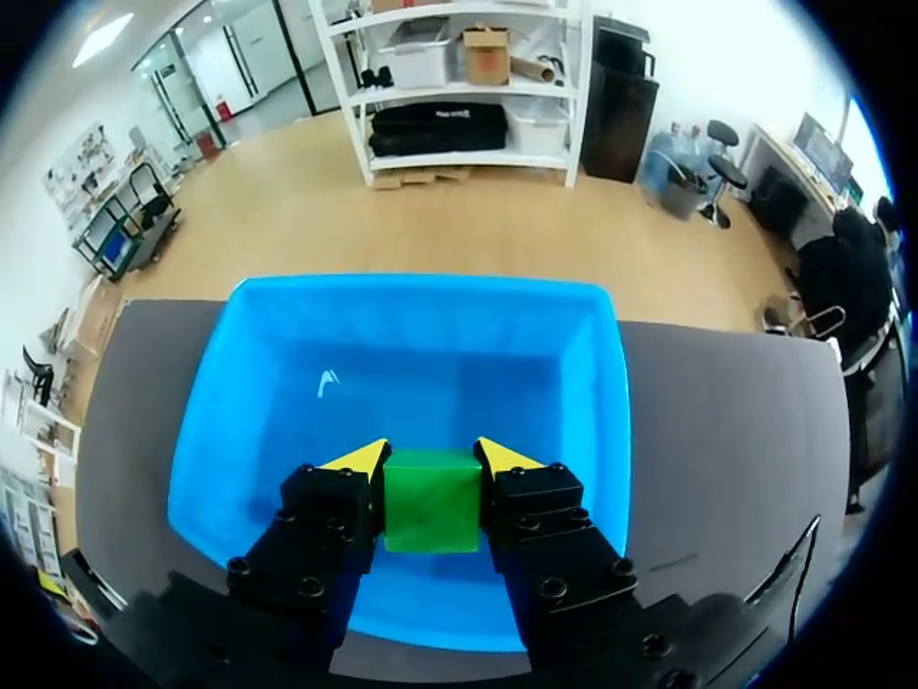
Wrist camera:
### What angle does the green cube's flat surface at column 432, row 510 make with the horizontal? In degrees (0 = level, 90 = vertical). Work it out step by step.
Normal (right, down, forward): (0.11, -0.22, -0.97)
Up: (-0.05, -0.44, -0.90)
Result: 16 degrees

